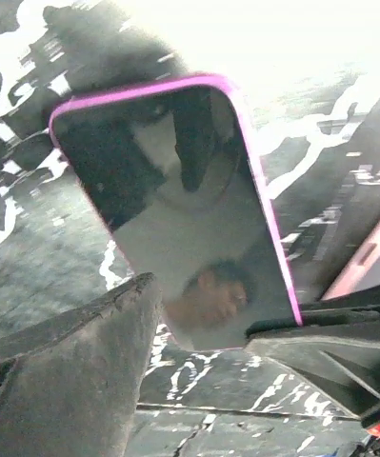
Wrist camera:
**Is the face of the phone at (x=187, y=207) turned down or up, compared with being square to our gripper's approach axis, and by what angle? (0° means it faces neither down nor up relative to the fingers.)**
up by 11 degrees

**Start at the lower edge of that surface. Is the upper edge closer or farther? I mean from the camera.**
closer

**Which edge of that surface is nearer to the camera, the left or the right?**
the right edge

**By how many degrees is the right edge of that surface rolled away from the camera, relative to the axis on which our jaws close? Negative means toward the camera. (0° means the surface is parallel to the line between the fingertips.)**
4

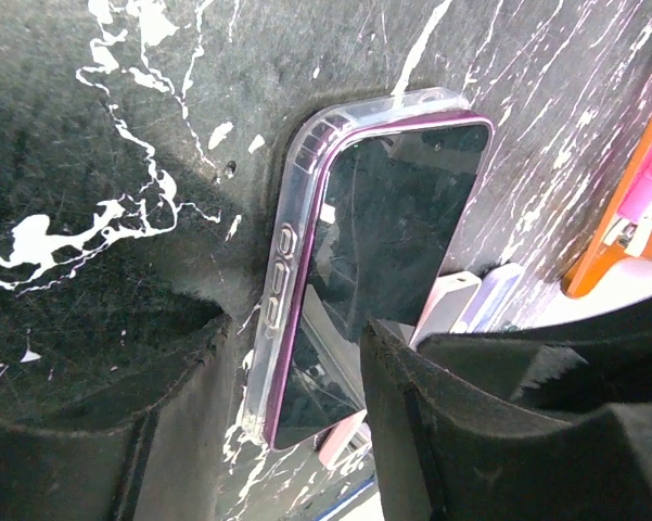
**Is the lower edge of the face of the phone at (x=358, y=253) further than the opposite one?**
yes

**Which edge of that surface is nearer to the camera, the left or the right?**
the left edge

